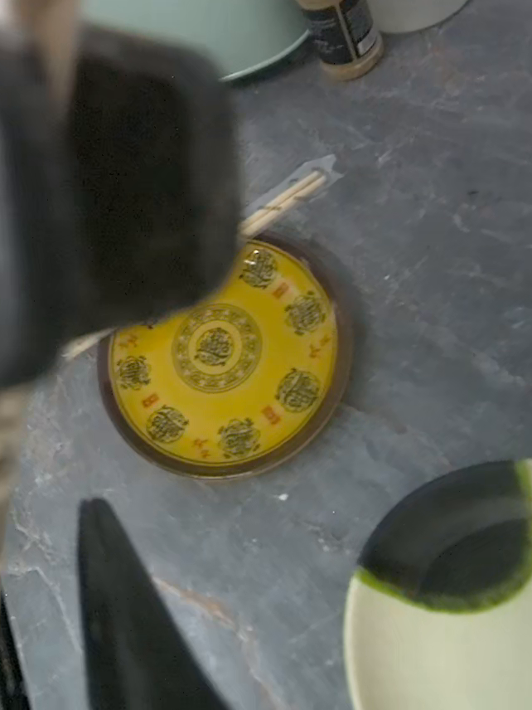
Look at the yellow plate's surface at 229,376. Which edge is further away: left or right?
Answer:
Left
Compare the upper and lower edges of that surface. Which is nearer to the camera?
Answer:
Lower
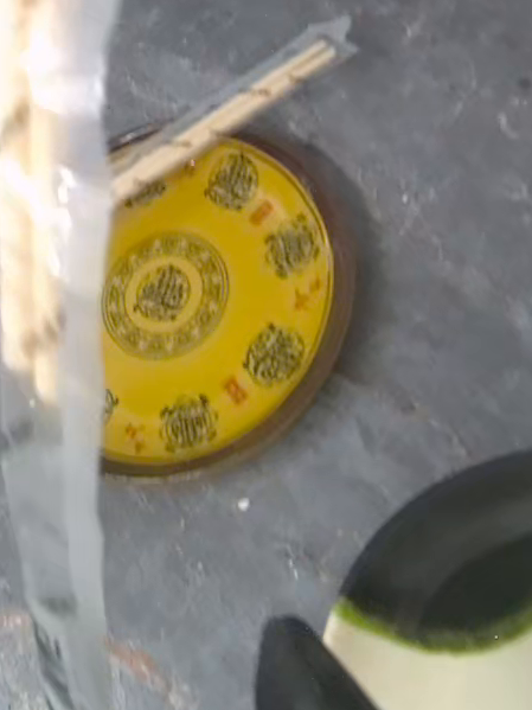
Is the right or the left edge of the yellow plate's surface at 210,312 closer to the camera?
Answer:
Right
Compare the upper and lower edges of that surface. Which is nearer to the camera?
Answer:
Lower
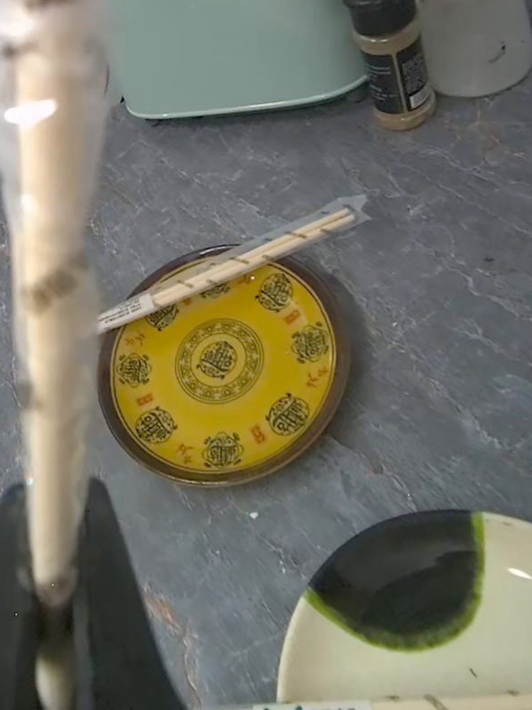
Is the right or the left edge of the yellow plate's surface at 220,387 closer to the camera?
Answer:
Right
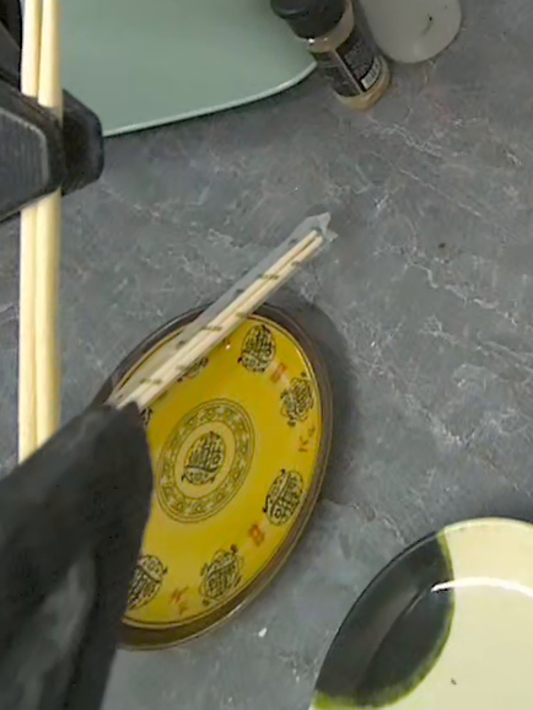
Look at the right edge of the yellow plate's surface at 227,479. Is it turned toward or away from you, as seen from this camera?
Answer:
Toward
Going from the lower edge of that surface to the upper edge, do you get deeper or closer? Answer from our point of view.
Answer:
Deeper
